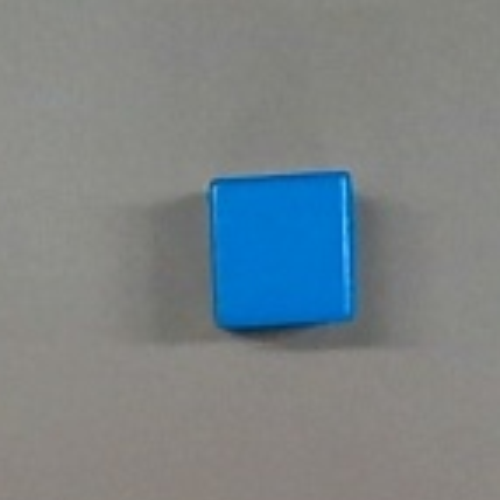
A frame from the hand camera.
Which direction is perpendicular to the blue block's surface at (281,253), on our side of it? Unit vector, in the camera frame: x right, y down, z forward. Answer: [0.04, -0.04, -1.00]
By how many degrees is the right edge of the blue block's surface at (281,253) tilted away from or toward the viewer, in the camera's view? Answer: 4 deg away from the viewer
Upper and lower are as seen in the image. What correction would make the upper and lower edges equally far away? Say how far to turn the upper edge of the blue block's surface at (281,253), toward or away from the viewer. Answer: turn it 2 deg toward the viewer
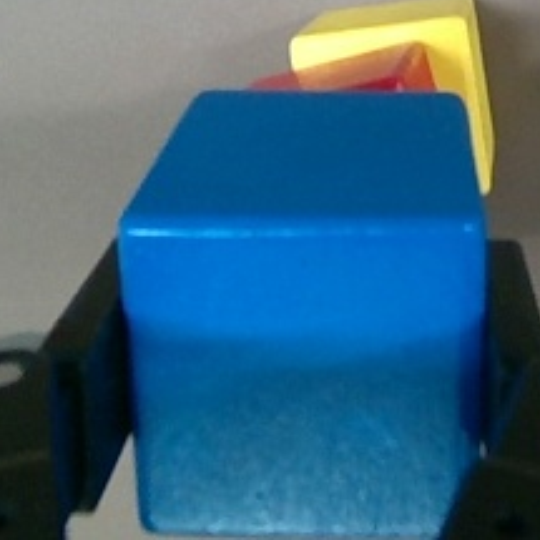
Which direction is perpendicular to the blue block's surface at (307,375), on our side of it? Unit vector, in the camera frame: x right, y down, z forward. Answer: [-0.12, 0.45, -0.89]
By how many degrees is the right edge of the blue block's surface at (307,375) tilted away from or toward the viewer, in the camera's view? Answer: 5 deg toward the viewer
